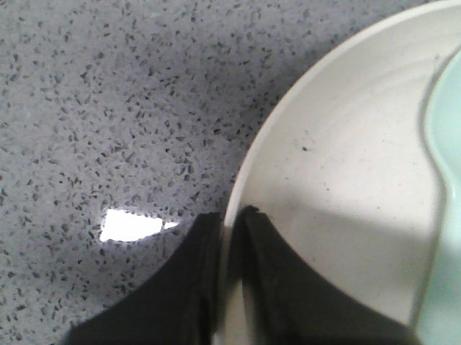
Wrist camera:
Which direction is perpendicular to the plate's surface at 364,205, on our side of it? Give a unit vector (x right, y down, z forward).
x=0.04, y=0.05, z=-1.00
